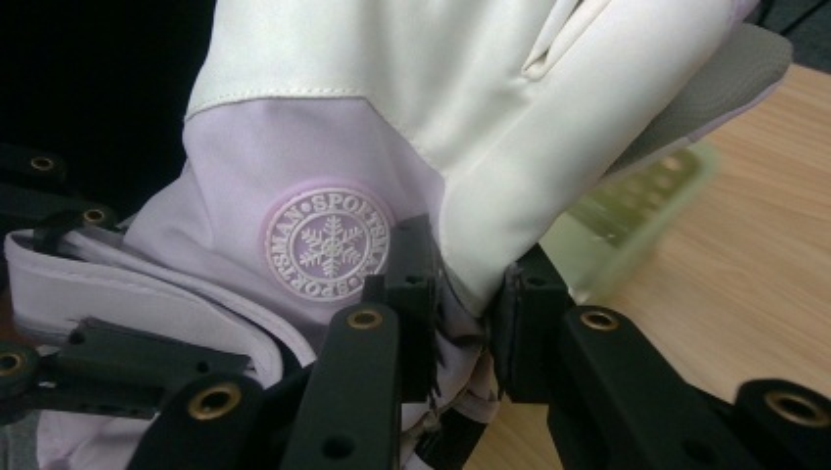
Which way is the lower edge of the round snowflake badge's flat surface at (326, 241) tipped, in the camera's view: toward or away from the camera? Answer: away
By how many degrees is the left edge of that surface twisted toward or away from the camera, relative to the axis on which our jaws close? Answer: toward by 11°
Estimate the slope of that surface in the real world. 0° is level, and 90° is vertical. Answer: 59°
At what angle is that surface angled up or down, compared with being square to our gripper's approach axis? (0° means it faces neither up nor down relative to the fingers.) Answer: down by 5°
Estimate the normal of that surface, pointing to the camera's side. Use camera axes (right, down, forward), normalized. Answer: [0.19, 0.38, -0.91]
